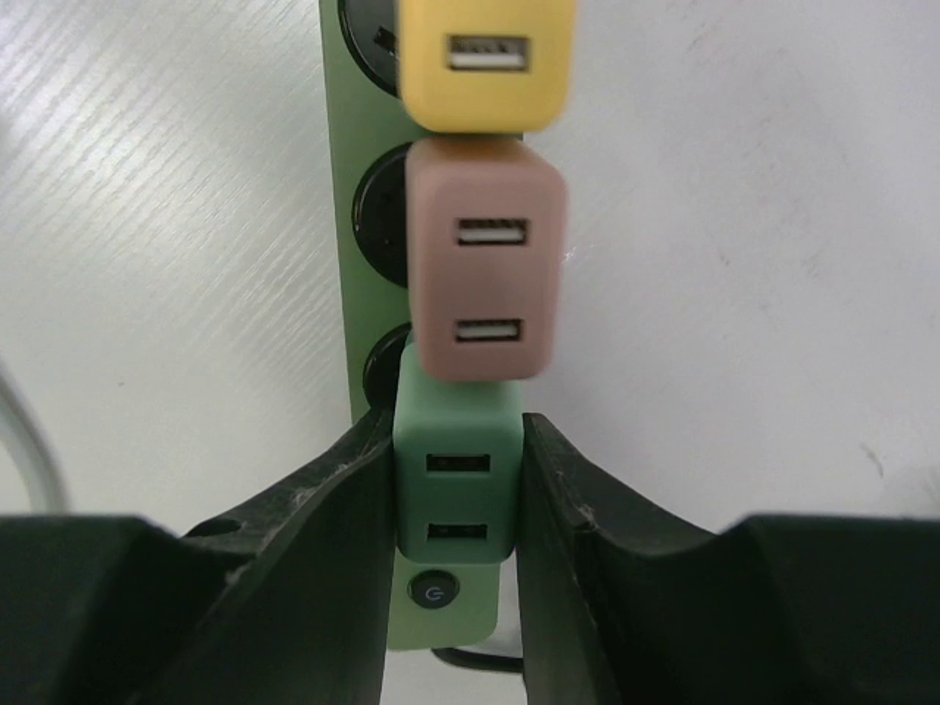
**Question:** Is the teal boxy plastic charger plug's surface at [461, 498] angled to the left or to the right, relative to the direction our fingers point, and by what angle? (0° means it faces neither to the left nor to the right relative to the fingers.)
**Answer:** 3 degrees to the right

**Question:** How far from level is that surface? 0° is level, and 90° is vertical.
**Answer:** 7 degrees

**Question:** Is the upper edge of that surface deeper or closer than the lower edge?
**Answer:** closer

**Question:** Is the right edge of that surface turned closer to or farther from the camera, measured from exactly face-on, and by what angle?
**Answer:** 4 degrees farther from the camera

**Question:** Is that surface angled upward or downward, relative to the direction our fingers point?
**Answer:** upward

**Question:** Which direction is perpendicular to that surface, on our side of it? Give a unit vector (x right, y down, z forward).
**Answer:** [0.06, 0.45, -0.89]

